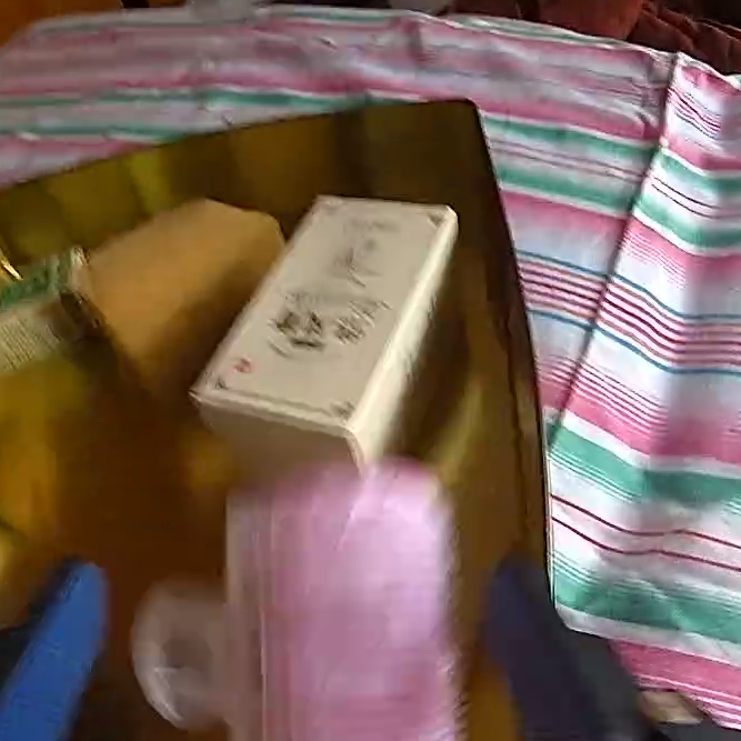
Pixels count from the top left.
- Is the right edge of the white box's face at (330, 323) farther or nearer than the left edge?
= Nearer.
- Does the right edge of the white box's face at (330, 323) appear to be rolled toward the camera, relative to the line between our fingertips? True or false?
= True.
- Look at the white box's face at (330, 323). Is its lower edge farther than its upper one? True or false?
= False.
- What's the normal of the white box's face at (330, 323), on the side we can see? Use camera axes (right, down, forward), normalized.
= (-0.15, -0.62, -0.77)
